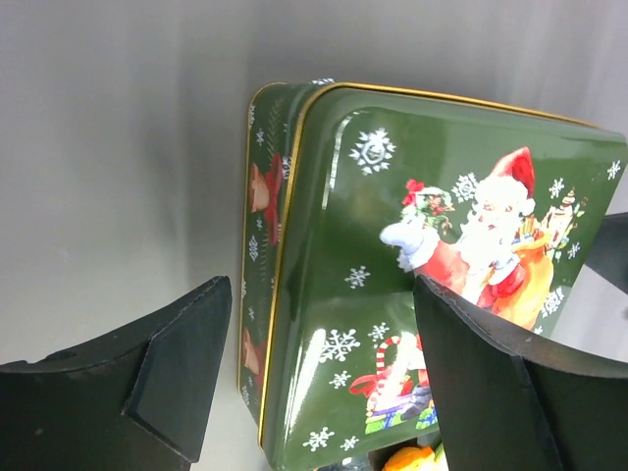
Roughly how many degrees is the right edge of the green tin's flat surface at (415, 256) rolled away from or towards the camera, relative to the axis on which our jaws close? 26 degrees away.
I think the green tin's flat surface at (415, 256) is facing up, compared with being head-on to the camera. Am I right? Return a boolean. False
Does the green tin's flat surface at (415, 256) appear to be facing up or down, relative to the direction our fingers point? Up.
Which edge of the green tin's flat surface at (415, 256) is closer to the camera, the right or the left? Left.
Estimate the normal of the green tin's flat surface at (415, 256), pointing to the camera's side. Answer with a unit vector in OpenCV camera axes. [0.41, 0.36, -0.84]
